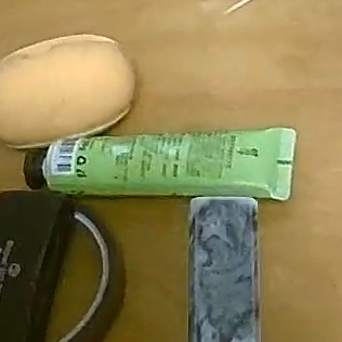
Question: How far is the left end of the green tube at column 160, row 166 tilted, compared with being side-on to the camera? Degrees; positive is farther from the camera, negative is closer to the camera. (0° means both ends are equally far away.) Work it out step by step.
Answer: Ends: left column 25, row 170; right column 295, row 163
Axis, right to left (right, down, forward): [-0.98, 0.02, 0.18]
Result: 12

